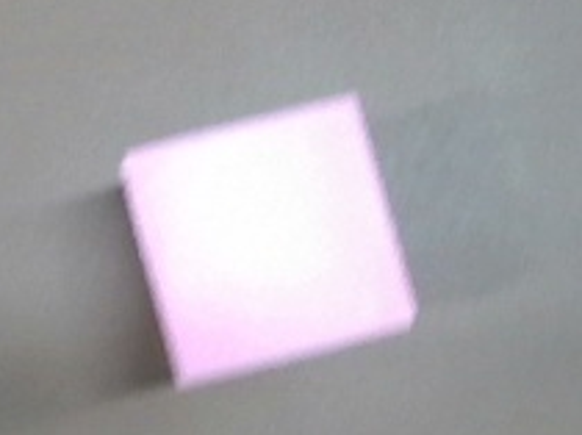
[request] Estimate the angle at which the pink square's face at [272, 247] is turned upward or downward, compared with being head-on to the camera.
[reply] up by 4°
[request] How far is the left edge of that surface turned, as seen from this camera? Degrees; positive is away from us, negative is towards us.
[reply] -6
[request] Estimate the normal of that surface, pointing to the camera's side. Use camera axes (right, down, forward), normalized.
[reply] (0.11, -0.09, -0.99)
